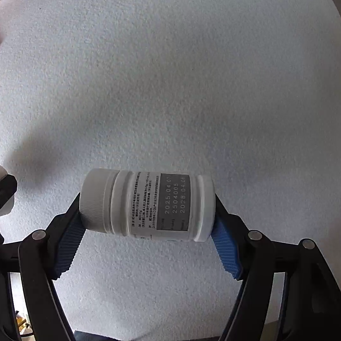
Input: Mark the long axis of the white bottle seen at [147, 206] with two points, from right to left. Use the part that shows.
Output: [215, 207] and [79, 200]
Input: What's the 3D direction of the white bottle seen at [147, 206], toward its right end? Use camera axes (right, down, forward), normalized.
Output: x=1.00, y=0.04, z=0.05
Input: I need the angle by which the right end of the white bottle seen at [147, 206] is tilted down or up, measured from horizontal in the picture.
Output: 3° down
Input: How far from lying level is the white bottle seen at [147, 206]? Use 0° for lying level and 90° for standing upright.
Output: 3°
